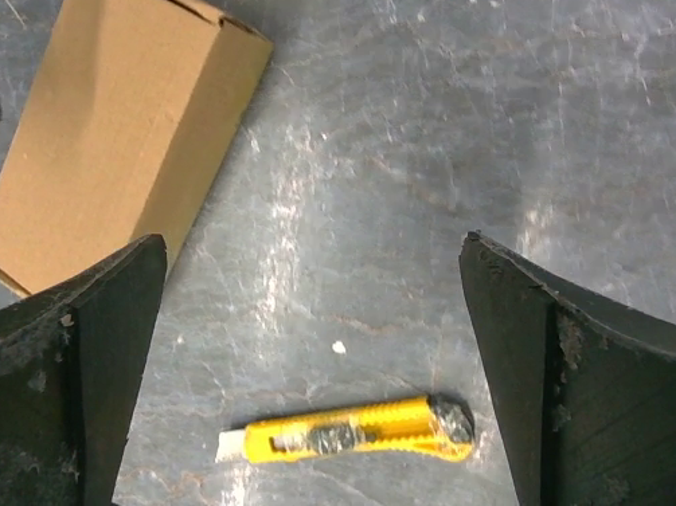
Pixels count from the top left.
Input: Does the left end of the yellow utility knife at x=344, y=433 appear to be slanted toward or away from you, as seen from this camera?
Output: away from me
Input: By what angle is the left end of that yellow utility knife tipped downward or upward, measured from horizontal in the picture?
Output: downward by 6 degrees
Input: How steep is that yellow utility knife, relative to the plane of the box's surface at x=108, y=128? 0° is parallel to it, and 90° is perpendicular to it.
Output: 2 degrees
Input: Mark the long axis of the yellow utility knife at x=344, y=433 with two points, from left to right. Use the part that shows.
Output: x=217, y=445 and x=472, y=420
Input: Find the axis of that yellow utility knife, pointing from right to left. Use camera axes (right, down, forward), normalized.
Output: (-0.94, 0.19, 0.27)
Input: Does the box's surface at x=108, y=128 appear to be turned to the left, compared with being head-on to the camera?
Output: yep
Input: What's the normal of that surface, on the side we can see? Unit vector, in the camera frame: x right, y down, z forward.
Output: (-0.27, 0.20, -0.94)
